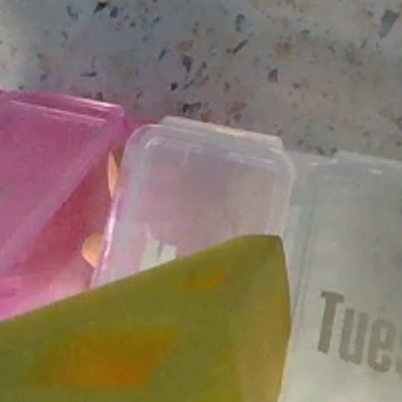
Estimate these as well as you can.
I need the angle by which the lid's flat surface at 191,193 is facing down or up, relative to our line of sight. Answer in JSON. {"direction": "none", "degrees": 0}
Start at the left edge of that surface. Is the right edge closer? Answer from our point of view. yes
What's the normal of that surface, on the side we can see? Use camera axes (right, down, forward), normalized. (-0.61, 0.00, -0.79)
